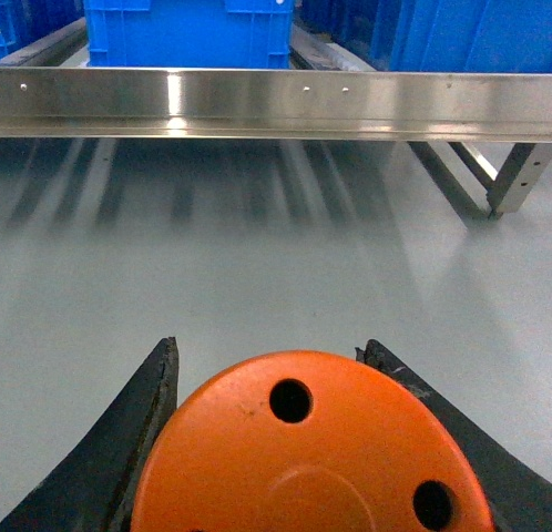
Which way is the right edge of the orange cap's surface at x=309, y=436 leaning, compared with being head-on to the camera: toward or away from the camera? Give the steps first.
Normal (right, down, forward): x=0.08, y=-0.46, z=-0.88
Result: away
